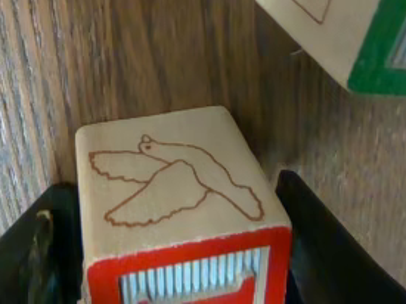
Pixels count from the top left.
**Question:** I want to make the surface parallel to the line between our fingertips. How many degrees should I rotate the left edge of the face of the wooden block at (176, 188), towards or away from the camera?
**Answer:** turn it 1° towards the camera

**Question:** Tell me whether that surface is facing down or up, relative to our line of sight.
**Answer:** up

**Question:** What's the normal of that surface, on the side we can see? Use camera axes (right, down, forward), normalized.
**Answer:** (0.05, -0.73, -0.68)

